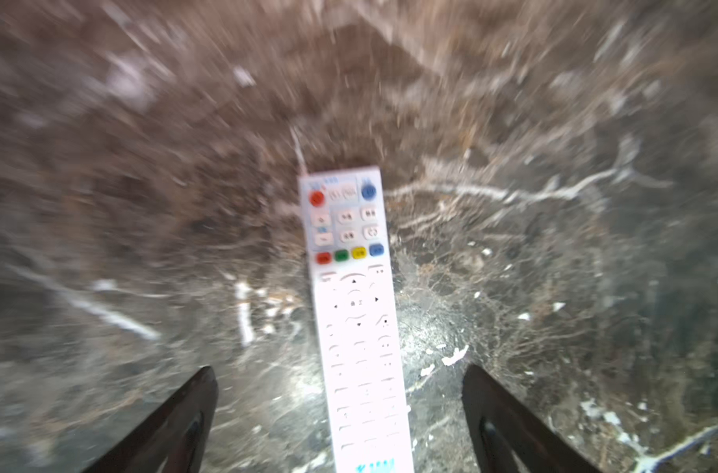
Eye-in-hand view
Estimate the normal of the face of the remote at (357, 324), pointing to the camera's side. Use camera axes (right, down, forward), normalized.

(0.21, 0.07, -0.98)

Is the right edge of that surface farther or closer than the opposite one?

farther

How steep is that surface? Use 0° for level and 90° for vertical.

1°

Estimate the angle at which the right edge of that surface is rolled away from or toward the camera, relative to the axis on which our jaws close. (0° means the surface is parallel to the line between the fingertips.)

7° away

